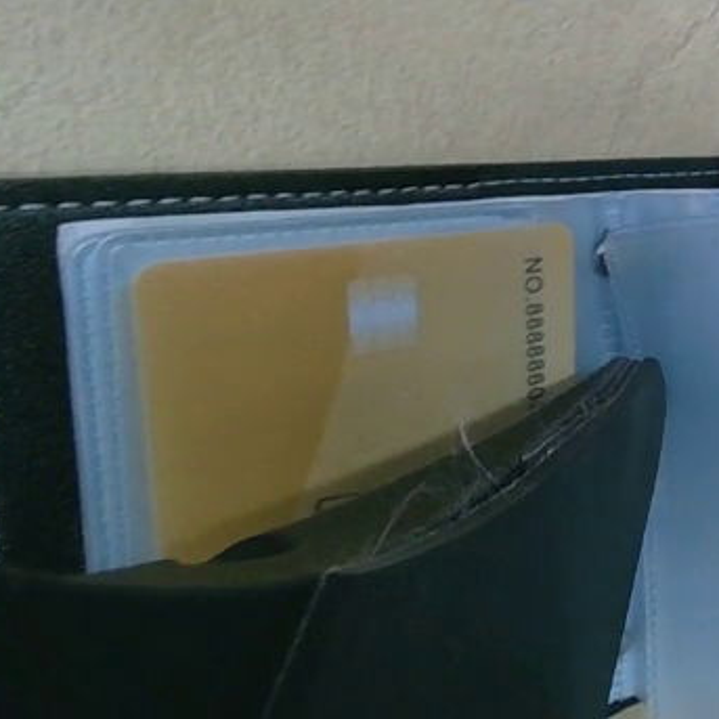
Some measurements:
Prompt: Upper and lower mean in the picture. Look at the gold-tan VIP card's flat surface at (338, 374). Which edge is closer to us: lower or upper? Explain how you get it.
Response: Normal (right, down, forward): (0.23, 0.25, -0.94)
Result: The upper edge

